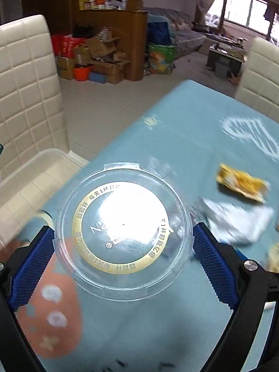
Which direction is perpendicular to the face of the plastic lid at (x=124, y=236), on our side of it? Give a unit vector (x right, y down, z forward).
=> x=0.04, y=-0.39, z=-0.92
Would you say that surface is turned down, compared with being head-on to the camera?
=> No.
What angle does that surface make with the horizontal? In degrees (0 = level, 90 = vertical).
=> 13°.
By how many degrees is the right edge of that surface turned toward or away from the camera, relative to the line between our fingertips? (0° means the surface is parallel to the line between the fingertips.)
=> 2° toward.
